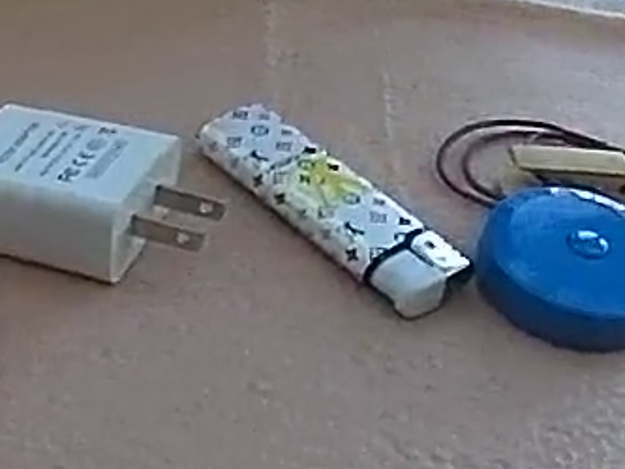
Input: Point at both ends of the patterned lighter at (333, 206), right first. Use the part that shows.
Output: (452, 300) and (212, 115)
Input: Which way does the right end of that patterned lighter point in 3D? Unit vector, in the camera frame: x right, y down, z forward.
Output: [0.65, 0.55, -0.52]
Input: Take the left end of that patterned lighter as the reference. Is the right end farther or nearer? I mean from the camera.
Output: nearer
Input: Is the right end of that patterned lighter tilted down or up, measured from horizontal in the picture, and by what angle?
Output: 38 degrees down
